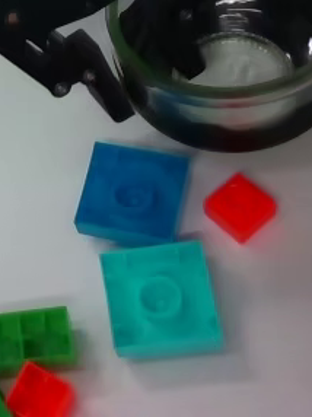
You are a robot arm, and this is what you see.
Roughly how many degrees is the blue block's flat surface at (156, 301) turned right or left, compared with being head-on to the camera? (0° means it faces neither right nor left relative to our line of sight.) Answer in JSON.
{"direction": "left", "degrees": 6}
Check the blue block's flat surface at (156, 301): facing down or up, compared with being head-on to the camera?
up
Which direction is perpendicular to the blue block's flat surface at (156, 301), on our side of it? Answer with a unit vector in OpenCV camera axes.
(-0.11, -0.42, -0.90)
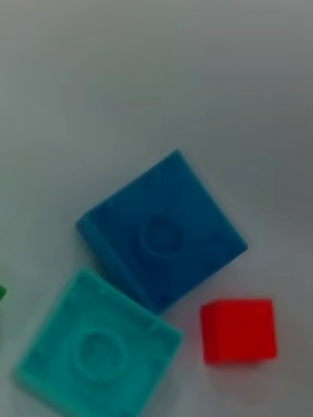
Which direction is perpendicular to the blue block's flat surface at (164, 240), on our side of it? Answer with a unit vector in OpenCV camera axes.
(0.36, -0.23, -0.90)
